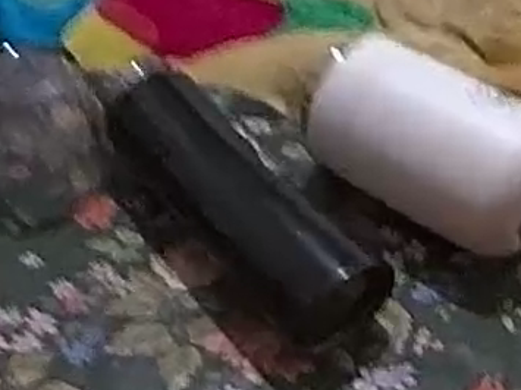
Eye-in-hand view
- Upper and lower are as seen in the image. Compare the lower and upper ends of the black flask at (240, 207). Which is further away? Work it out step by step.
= Ends: lower (359, 326); upper (125, 82)
Axis, upper to lower (right, down, forward): [0.57, 0.59, -0.57]
Result: Upper.
